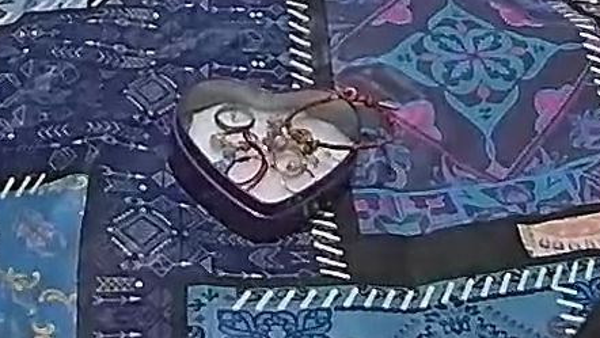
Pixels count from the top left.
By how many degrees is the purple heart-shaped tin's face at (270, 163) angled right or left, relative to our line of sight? Right by 8°.
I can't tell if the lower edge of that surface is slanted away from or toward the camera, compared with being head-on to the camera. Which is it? Toward.
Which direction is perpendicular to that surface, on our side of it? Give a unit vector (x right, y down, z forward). (0.12, -0.62, -0.77)
